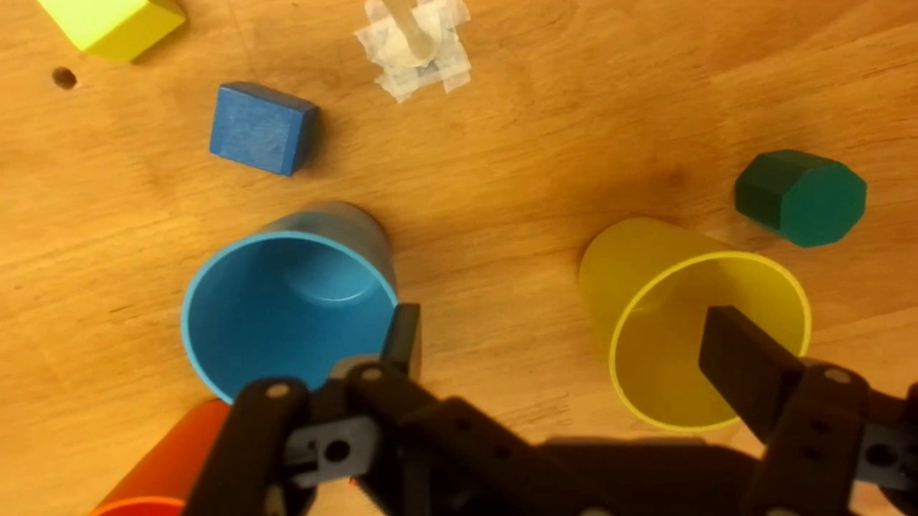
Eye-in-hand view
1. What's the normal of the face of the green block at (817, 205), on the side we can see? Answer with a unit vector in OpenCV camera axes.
(-0.03, 0.38, -0.92)
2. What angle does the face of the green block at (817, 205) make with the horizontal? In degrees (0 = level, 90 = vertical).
5 degrees.
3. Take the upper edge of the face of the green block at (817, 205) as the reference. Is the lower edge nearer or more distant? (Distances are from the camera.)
More distant.
